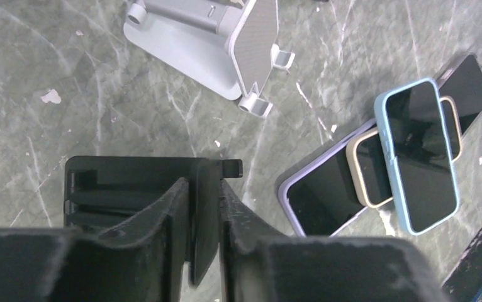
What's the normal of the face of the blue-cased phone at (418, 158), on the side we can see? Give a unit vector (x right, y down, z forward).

[0.39, 0.05, -0.92]

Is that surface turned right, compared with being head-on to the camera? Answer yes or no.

Yes.

